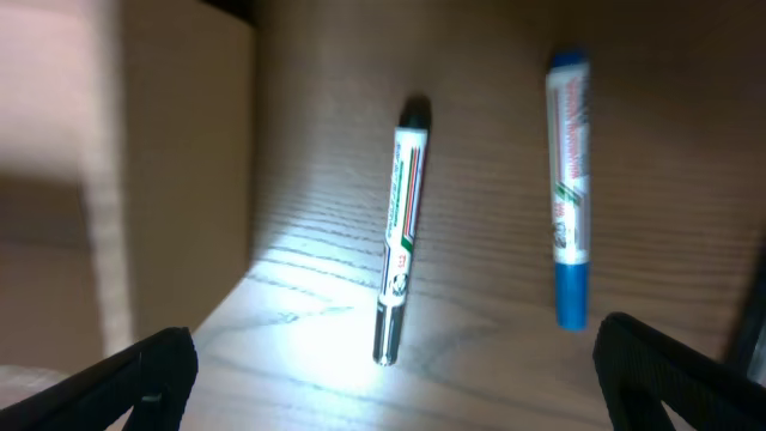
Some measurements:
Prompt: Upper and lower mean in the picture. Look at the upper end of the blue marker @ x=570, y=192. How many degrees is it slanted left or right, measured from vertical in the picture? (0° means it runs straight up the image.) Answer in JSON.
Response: {"direction": "left", "degrees": 2}

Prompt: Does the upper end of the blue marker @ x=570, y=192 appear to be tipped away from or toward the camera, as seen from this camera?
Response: Toward.

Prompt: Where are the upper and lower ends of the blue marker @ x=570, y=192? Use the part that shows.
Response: x=564, y=52 and x=574, y=329

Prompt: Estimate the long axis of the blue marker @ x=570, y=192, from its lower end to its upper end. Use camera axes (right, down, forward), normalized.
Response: (-0.16, -0.95, -0.27)

